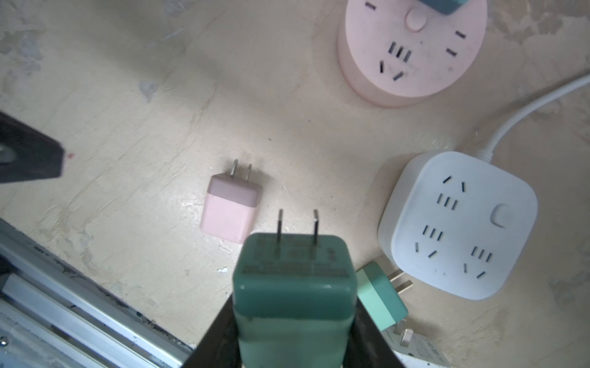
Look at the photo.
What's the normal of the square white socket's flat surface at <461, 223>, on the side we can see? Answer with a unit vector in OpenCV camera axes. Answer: x=-0.01, y=0.09, z=-1.00
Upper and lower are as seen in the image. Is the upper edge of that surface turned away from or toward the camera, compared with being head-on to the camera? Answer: toward
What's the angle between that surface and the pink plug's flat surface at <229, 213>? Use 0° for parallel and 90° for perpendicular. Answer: 3°
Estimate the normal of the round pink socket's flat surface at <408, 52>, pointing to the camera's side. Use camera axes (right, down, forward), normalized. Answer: x=-0.02, y=0.10, z=-0.99
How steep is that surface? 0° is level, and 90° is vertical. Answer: 1°
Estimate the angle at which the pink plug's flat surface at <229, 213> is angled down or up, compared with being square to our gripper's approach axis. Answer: up by 19°
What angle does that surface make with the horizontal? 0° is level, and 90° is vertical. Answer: 3°
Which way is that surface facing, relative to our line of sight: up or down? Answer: down
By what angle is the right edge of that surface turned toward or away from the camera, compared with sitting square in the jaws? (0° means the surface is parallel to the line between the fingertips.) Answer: toward by 2°
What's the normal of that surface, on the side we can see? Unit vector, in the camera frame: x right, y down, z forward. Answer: x=-0.02, y=0.15, z=-0.99
